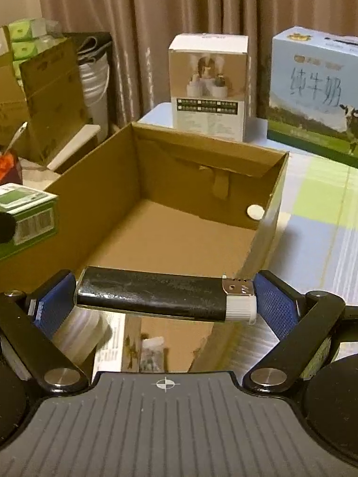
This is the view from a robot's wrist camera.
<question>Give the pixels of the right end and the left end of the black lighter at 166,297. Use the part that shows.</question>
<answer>257,303 and 76,285</answer>
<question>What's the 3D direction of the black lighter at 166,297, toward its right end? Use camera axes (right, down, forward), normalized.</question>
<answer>(1.00, 0.09, -0.01)</answer>
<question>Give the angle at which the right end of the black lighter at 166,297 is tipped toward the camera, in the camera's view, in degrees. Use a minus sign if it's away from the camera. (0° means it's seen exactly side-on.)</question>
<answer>2</answer>
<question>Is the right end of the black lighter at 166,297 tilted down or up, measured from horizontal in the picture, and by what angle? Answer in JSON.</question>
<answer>{"direction": "down", "degrees": 6}</answer>
